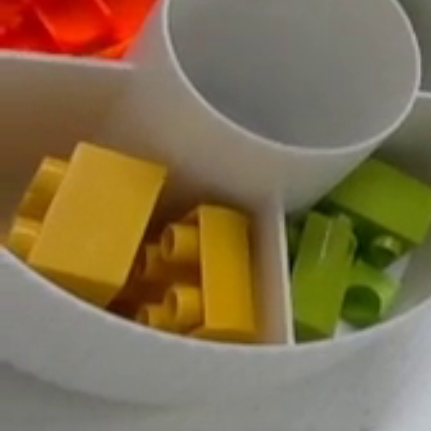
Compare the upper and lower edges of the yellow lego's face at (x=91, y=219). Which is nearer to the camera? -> the lower edge
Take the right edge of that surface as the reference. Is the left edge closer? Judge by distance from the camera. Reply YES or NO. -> YES
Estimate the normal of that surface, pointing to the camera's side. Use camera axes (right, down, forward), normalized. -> [0.25, -0.31, -0.92]
